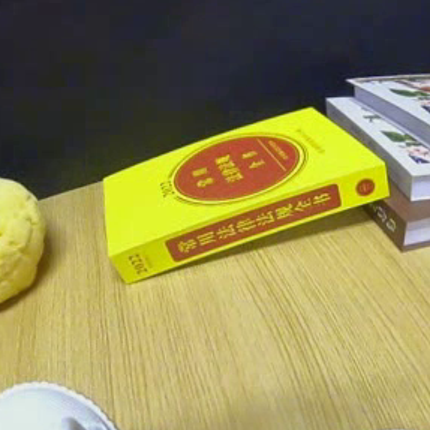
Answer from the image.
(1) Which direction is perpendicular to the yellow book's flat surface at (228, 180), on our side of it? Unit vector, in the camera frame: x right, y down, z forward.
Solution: x=-0.29, y=-0.76, z=-0.58
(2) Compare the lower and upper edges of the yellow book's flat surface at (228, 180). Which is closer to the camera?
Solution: The lower edge
